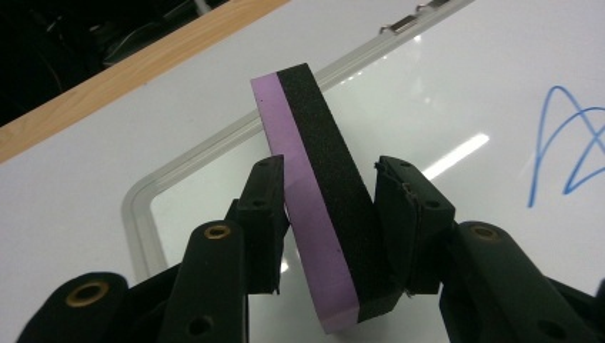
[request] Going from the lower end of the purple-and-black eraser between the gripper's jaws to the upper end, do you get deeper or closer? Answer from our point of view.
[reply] Deeper
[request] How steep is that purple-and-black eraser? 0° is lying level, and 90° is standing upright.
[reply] 9 deg
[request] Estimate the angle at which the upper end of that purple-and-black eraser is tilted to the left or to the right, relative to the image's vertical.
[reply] Left by 16 deg
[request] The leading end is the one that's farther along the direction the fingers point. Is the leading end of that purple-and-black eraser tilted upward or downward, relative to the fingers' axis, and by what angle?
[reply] Up by 46 deg
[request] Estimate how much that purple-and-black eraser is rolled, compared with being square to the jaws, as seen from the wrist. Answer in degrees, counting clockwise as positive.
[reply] -18
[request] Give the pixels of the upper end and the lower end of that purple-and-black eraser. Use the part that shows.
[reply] [287, 68] and [361, 323]
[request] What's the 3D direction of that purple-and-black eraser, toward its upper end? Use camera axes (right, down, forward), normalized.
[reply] x=-0.23, y=-0.87, z=0.43
